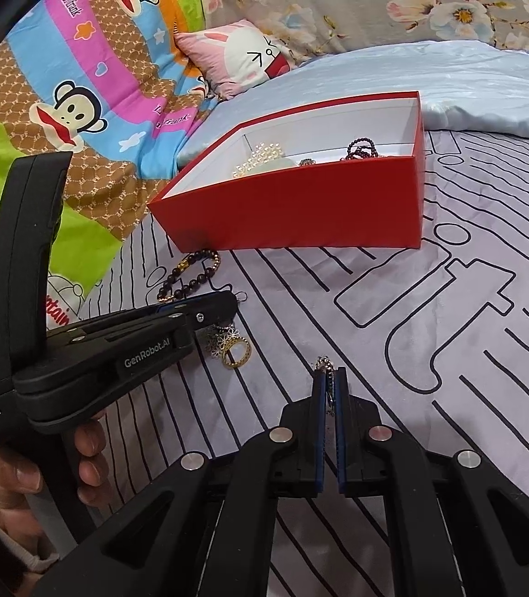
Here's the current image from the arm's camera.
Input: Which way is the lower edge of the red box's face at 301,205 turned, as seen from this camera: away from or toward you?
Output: Away.
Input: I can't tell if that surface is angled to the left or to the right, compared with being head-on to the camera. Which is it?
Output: Left.
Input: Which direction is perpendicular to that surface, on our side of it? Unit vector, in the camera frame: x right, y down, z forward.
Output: [-0.36, 0.81, -0.45]
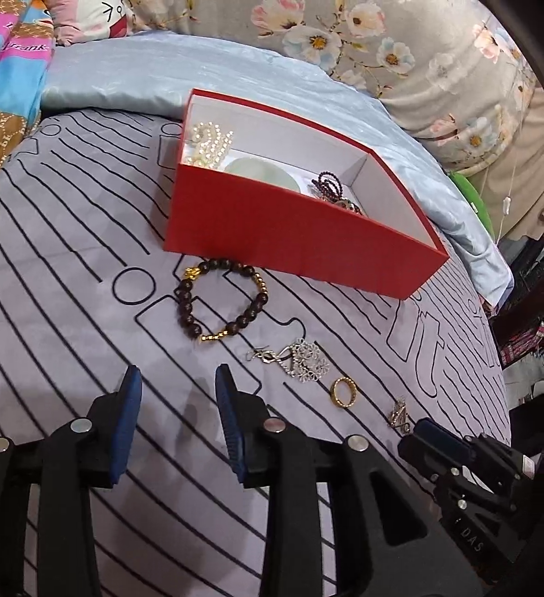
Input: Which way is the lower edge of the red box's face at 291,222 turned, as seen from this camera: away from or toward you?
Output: Away.
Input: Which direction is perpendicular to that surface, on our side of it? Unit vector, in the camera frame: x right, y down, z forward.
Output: [0.09, 0.84, -0.54]
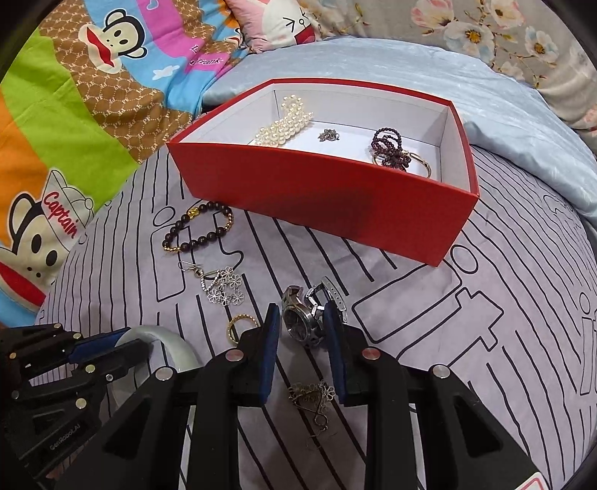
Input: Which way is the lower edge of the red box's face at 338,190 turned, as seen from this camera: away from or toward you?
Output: Away.
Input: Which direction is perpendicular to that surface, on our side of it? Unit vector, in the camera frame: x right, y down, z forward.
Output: [-0.42, 0.77, -0.48]
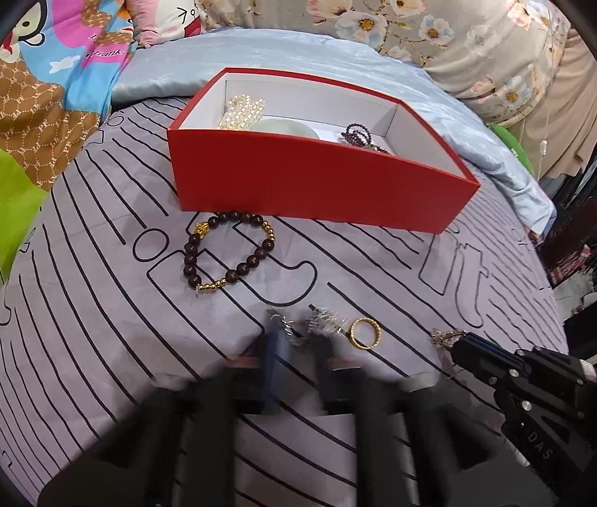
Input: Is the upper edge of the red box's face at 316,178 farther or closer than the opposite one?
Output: Closer.
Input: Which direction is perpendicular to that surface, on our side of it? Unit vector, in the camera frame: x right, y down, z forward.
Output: [0.06, 0.84, -0.54]
